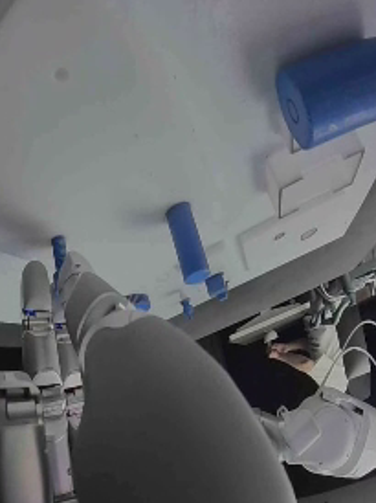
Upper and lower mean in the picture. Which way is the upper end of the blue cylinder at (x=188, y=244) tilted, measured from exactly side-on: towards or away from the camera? away
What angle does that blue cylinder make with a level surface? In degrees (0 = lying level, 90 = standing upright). 86°
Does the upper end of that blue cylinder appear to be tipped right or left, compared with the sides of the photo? left
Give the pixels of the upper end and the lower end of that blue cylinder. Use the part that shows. (x=176, y=204) and (x=198, y=283)
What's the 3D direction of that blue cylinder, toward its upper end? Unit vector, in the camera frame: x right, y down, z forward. x=-0.29, y=-0.86, z=0.42
